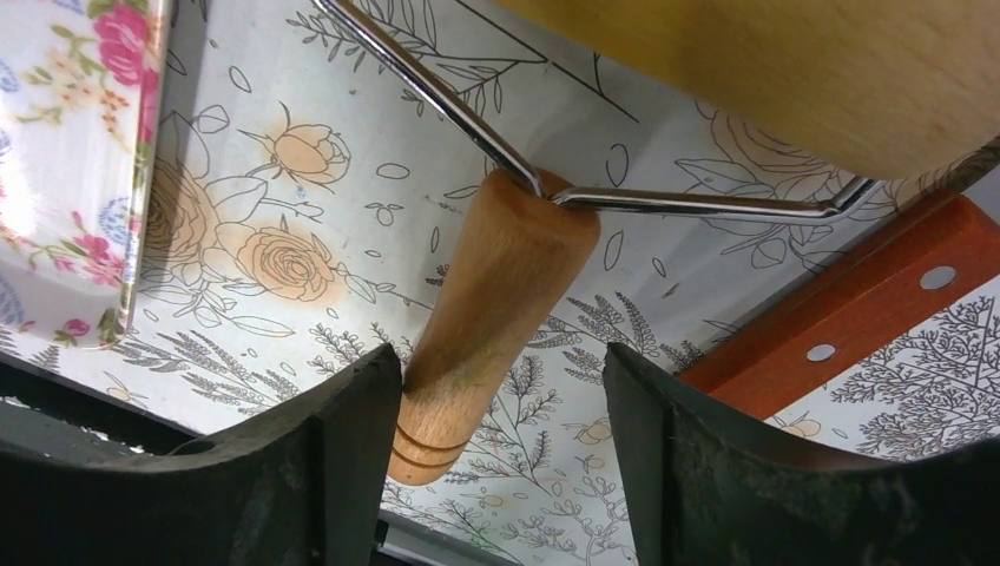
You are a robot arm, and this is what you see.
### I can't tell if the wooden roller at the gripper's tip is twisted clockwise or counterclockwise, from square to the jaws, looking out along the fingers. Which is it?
clockwise

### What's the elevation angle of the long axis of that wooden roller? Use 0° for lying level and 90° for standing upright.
2°

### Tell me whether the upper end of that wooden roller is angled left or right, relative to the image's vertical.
right

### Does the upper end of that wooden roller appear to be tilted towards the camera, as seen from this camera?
yes

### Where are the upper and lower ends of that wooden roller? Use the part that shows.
(545, 186) and (403, 483)

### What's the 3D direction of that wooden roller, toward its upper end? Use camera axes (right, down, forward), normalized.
[0.35, -0.73, -0.59]

